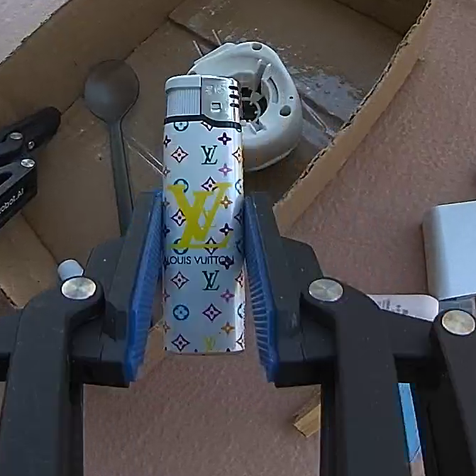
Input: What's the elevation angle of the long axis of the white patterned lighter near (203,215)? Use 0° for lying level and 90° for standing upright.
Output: 17 degrees
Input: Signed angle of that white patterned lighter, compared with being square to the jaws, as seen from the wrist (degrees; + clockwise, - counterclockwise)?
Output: 0
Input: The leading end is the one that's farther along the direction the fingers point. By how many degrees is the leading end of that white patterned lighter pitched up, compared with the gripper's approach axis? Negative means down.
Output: 58
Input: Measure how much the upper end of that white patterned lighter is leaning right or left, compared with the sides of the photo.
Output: 0 degrees
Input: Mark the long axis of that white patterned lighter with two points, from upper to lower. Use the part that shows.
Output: (204,74) and (202,354)
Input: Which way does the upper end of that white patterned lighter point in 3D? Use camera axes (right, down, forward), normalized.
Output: (-0.01, -1.00, -0.04)
